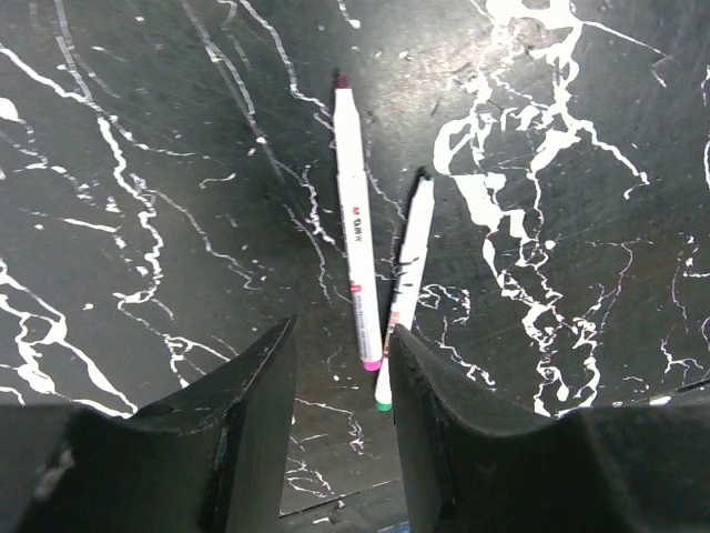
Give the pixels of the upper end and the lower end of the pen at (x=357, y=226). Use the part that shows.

(x=340, y=74) and (x=372, y=370)

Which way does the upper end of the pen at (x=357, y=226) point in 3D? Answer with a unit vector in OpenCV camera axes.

x=-0.10, y=-0.83, z=-0.55

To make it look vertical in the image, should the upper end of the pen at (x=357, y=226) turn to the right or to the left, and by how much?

Turn it 6° right

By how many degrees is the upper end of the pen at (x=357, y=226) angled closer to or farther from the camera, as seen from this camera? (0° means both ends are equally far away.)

32° closer

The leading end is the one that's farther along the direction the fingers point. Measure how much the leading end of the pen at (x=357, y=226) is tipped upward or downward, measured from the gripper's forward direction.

74° up

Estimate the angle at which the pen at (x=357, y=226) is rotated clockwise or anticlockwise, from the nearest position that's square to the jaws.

6° anticlockwise

